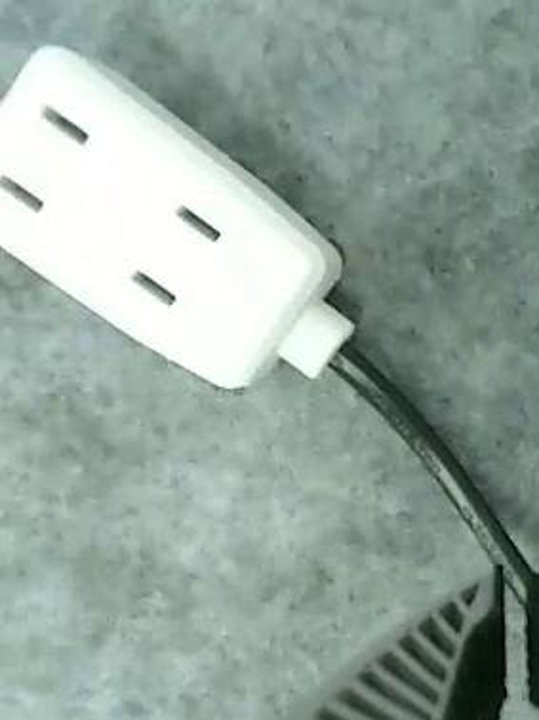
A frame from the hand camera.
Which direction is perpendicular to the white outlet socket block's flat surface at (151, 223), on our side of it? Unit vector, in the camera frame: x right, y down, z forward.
(-0.33, 0.11, -0.94)
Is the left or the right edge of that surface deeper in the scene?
the left edge
